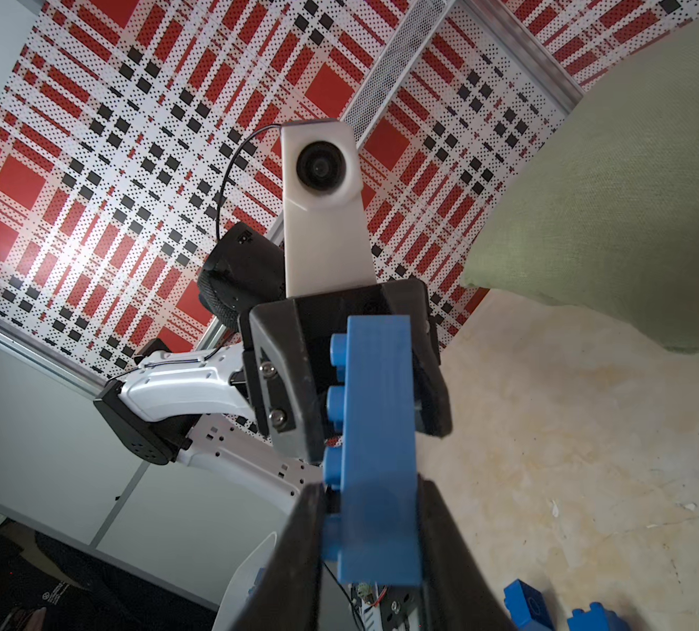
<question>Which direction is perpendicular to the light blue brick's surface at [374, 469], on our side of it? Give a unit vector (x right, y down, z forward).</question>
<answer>[-0.05, -0.45, -0.89]</answer>
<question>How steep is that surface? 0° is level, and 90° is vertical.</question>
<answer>63°</answer>
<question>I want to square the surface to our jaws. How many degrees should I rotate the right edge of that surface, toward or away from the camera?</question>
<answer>0°</answer>
